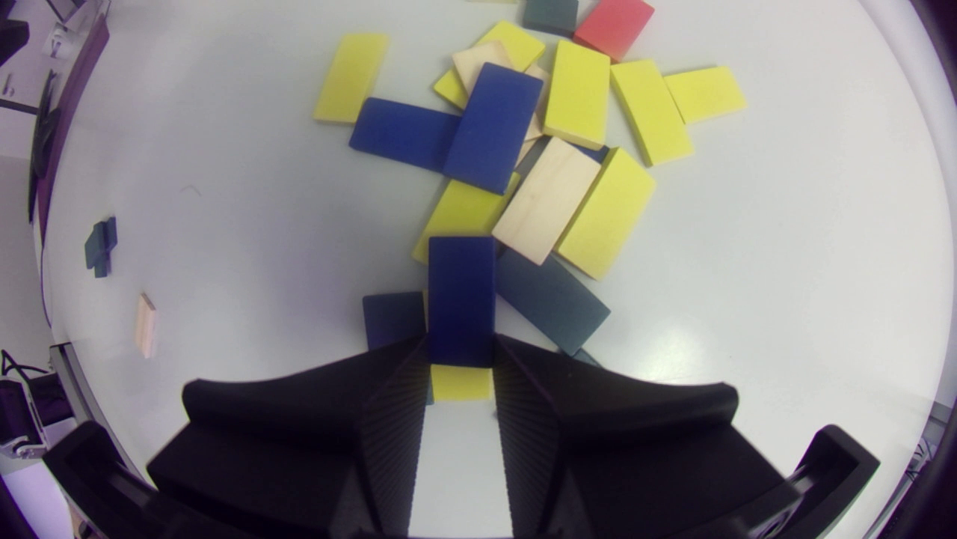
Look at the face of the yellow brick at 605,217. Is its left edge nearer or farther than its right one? Nearer
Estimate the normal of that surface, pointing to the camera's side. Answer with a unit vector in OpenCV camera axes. (0.10, 0.17, -0.98)
